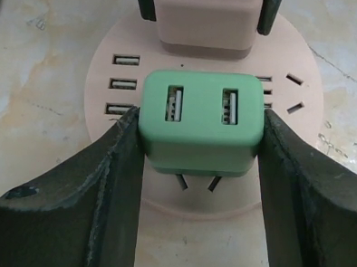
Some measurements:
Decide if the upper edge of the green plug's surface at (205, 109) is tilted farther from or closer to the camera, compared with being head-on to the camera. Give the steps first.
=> Normal (right, down, forward): (-0.04, -0.25, -0.97)
Result: Farther
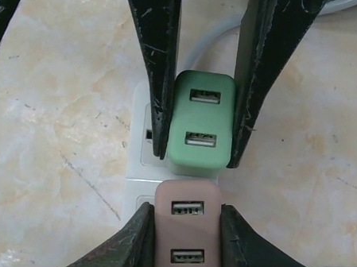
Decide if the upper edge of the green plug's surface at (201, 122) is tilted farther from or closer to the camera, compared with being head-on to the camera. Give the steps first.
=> Normal (right, down, forward): (0.02, -0.19, -0.98)
Result: Farther
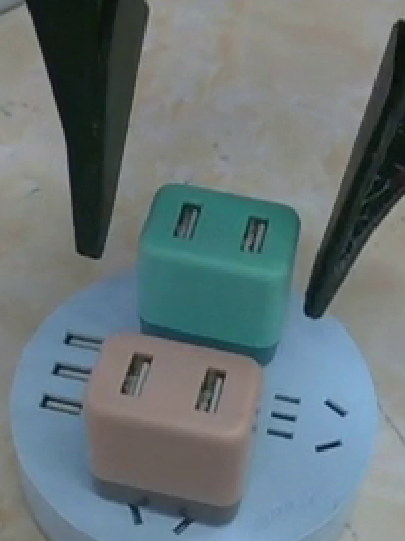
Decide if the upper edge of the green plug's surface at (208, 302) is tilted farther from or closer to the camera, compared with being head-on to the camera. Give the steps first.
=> Normal (right, down, forward): (-0.22, 0.74, -0.63)
Result: Closer
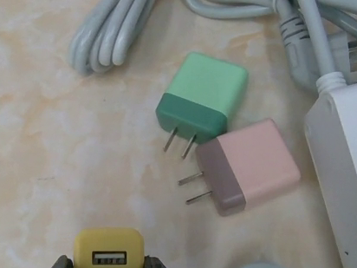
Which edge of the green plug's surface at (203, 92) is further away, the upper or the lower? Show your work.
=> Normal (right, down, forward): (-0.08, -0.41, -0.91)
Result: Upper
